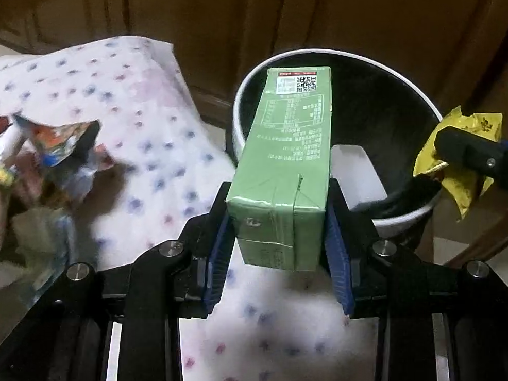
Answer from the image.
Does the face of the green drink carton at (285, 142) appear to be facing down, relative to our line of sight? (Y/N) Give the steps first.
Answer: Normal (right, down, forward): x=-0.11, y=-0.59, z=-0.80
Result: N
